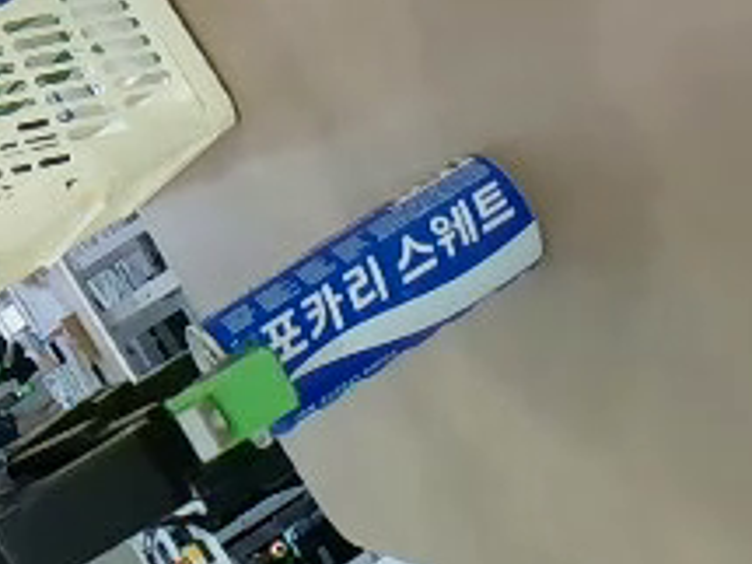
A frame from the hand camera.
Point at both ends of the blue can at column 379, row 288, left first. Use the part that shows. column 237, row 382 and column 522, row 196
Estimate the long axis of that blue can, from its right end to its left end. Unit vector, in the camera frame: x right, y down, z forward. (-0.80, 0.52, -0.29)
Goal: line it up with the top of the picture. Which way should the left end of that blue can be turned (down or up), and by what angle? turn it 33° up
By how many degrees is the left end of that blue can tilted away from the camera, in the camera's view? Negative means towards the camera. -17
